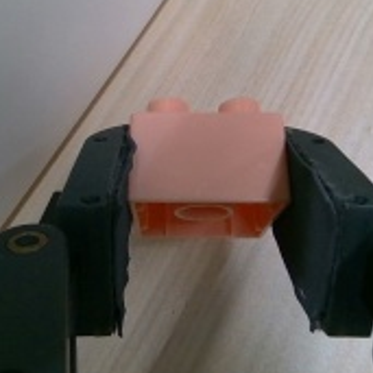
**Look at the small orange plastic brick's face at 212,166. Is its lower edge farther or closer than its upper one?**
Closer

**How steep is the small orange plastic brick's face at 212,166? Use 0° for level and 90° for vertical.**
5 degrees

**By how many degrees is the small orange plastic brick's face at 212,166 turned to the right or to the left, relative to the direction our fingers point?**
4 degrees to the left

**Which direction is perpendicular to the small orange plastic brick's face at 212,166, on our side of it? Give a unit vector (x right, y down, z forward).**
(-0.01, -0.27, -0.96)

